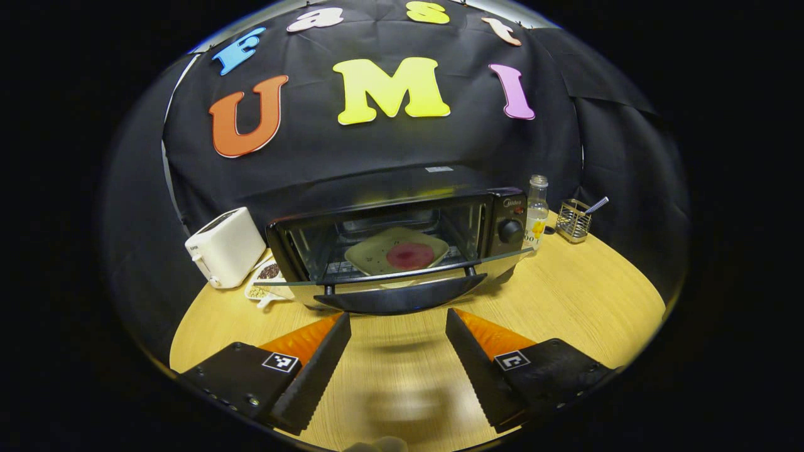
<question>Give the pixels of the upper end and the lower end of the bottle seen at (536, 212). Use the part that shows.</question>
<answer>(538, 174) and (531, 250)</answer>
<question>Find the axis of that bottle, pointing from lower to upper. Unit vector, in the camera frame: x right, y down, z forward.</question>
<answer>(-0.02, -0.98, -0.22)</answer>
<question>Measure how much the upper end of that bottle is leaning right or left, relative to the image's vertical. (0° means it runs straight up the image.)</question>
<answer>Right by 5 degrees.</answer>
